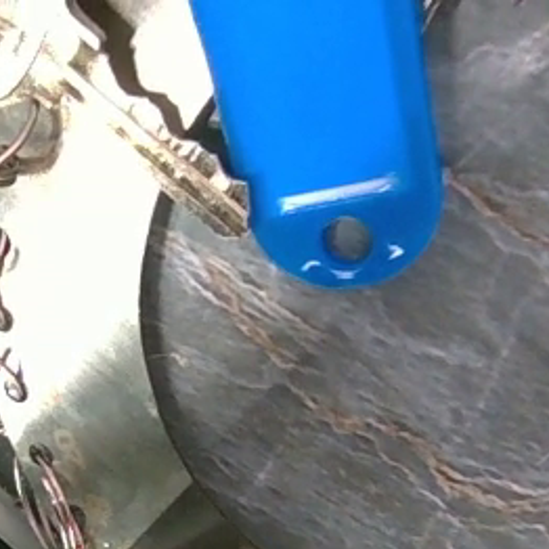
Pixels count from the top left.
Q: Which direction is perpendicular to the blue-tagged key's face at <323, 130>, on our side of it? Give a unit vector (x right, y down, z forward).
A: [-0.27, 0.40, -0.88]
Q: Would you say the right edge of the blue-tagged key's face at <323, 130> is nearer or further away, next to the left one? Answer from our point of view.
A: nearer
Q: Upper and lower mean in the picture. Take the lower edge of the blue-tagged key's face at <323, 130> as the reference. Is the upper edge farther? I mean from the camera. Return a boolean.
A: false
